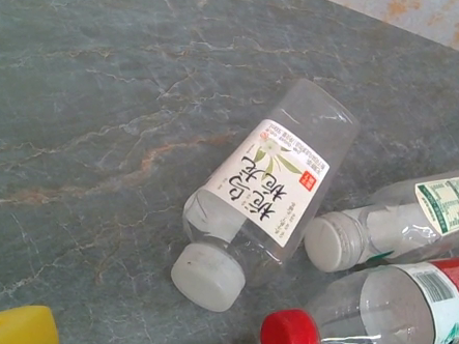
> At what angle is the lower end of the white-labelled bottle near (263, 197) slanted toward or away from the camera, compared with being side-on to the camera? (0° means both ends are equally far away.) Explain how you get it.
Ends: lower (194, 302); upper (331, 94)
Axis, upper to lower (right, down, forward): [-0.50, 0.64, -0.58]
Result: toward by 39°
